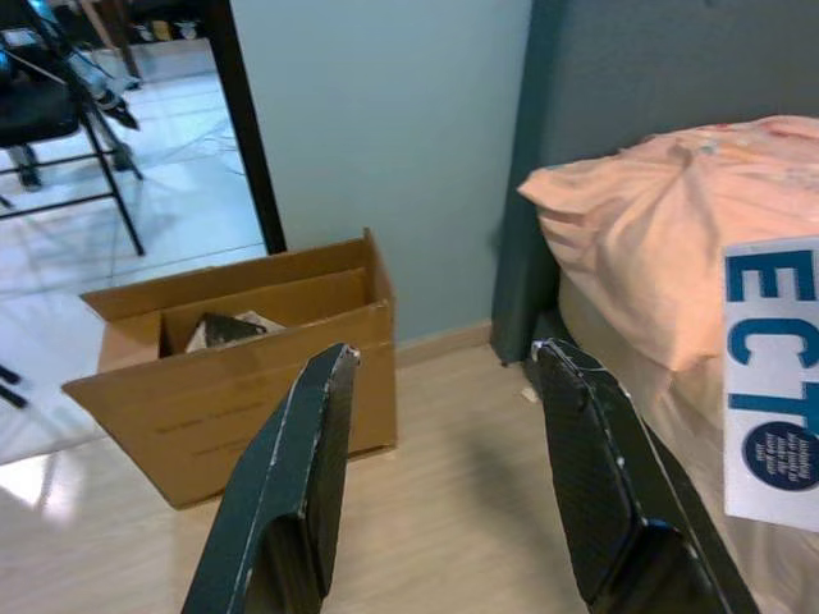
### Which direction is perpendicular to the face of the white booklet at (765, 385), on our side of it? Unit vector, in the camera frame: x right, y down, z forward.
[-0.69, -0.11, -0.72]

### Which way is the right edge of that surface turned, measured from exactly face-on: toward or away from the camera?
Toward

